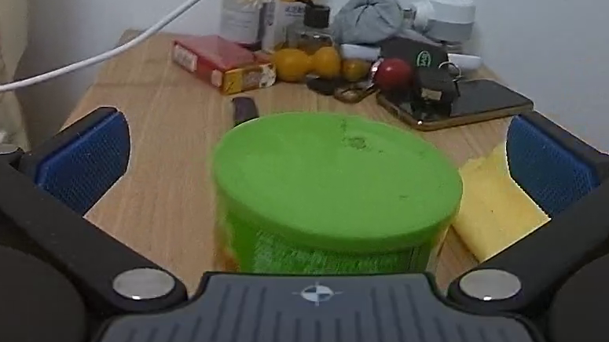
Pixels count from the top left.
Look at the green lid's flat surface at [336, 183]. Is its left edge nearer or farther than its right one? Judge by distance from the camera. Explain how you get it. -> Normal (right, down, forward): (0.12, -0.84, -0.52)
Result: Nearer.
